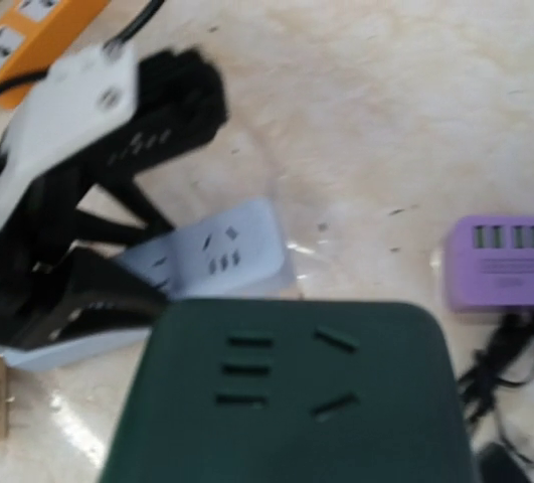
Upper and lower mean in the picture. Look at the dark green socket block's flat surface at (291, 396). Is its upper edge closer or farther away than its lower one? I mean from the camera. Farther away
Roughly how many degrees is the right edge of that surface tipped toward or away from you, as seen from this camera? 0°
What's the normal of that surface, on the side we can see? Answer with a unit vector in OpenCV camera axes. x=-0.03, y=-0.86, z=-0.51
